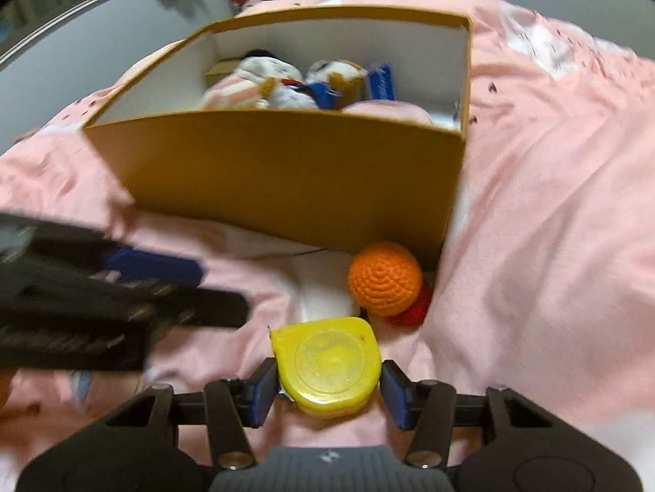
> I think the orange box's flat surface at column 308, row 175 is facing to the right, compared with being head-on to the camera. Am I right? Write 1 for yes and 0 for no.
0
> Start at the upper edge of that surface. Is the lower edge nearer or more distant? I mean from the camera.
More distant
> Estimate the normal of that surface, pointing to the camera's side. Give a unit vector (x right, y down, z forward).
[-0.34, 0.80, -0.49]
